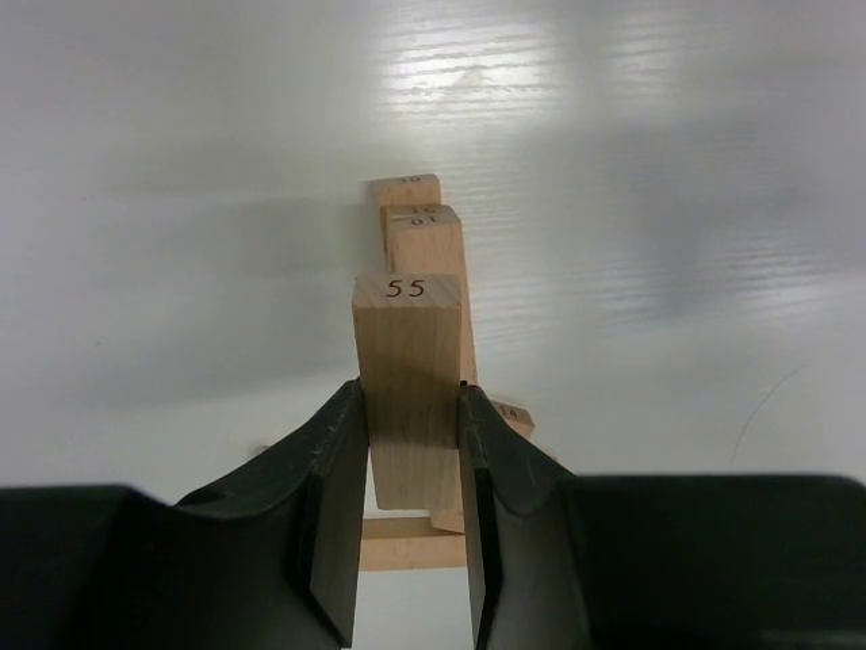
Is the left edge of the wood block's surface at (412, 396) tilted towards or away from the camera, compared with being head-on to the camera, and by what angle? 3 degrees away
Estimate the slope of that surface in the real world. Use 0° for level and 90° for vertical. 11 degrees
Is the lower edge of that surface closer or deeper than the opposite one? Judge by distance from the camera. deeper
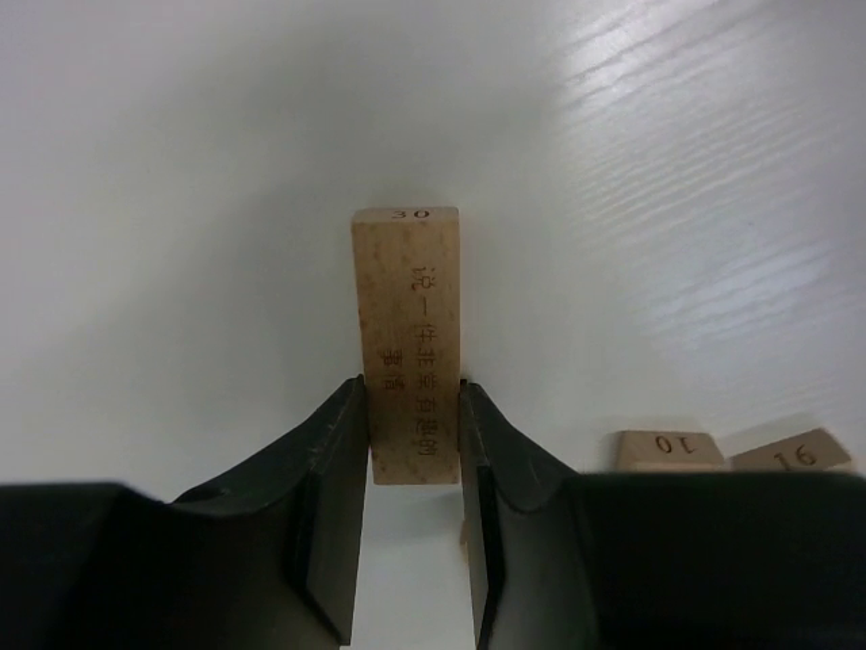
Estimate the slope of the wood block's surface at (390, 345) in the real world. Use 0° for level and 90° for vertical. 4 degrees
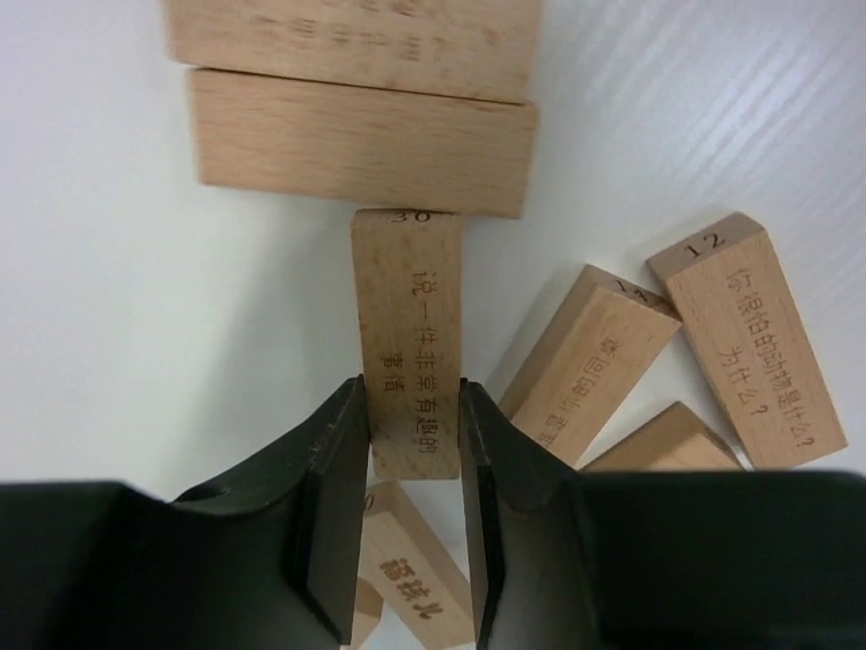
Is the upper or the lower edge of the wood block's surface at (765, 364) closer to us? upper
